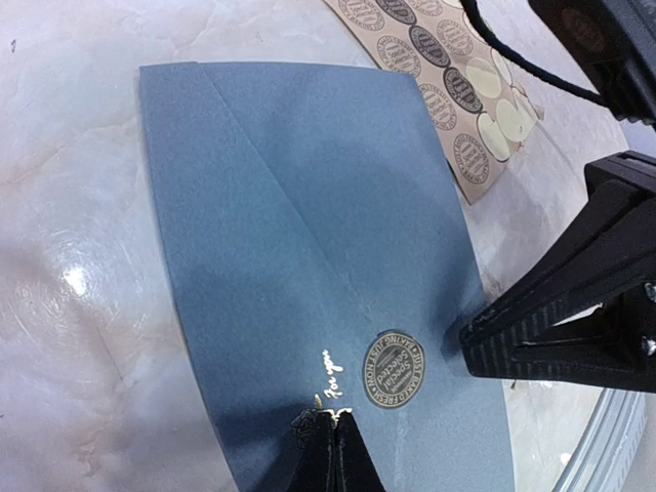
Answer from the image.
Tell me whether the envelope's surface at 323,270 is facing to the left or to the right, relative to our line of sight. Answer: to the right
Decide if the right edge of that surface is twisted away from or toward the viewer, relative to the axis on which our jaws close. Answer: away from the viewer
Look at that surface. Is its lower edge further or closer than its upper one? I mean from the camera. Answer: closer
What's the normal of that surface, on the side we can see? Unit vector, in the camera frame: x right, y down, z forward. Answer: x=0.46, y=-0.19, z=-0.87
